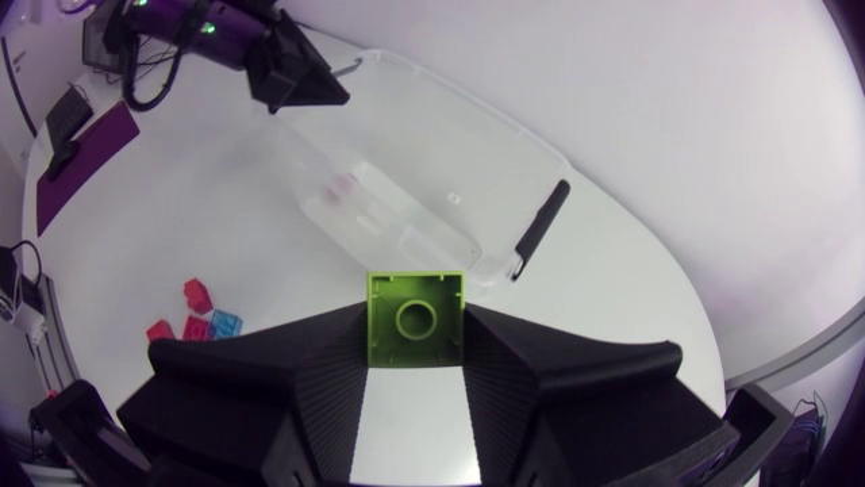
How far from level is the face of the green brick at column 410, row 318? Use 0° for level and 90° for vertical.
20°.
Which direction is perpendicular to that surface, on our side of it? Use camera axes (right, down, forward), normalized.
x=0.12, y=-0.21, z=-0.97
